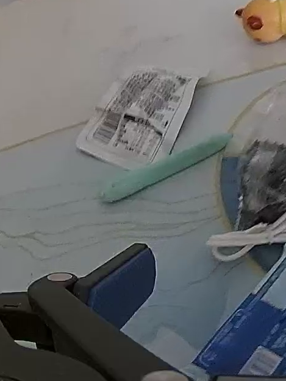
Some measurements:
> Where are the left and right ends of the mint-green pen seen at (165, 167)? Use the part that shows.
(99, 197) and (232, 137)
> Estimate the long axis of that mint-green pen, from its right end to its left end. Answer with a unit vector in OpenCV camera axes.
(-0.90, 0.42, -0.14)
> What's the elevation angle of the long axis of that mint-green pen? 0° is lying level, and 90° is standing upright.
1°
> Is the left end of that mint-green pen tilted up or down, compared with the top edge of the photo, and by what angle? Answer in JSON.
{"direction": "down", "degrees": 24}
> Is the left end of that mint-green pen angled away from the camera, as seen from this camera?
no
